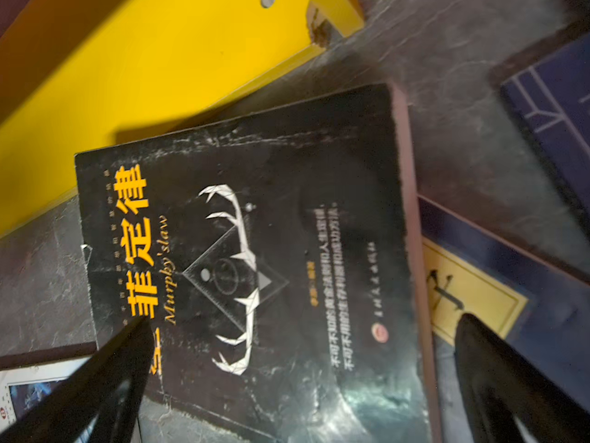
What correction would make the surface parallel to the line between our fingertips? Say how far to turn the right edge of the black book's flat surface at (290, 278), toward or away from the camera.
Turn it 31° away from the camera.

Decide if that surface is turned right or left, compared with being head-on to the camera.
Left.

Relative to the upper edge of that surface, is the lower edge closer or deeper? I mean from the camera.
Deeper.

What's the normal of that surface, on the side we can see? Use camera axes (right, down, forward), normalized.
x=-0.51, y=0.15, z=-0.85

